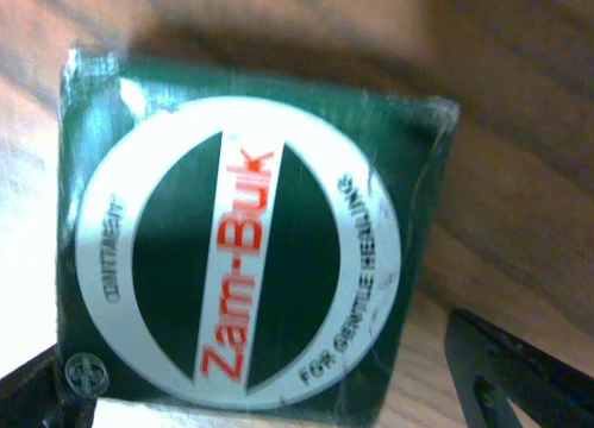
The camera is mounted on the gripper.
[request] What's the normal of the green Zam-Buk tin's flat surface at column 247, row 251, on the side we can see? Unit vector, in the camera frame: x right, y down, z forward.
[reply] (0.10, 0.24, -0.97)
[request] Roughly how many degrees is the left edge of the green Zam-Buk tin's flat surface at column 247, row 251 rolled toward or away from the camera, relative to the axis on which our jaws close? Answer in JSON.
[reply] {"direction": "toward", "degrees": 1}
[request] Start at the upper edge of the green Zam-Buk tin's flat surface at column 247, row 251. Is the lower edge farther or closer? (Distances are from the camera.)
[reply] farther
